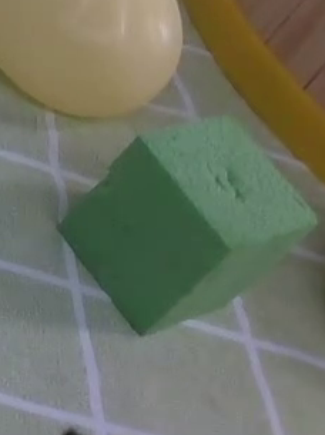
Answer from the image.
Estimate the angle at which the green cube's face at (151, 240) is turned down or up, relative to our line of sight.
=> 14° down
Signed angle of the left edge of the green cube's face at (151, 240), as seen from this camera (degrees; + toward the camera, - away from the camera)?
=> -36
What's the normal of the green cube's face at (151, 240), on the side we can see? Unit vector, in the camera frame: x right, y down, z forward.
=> [-0.57, 0.19, -0.80]
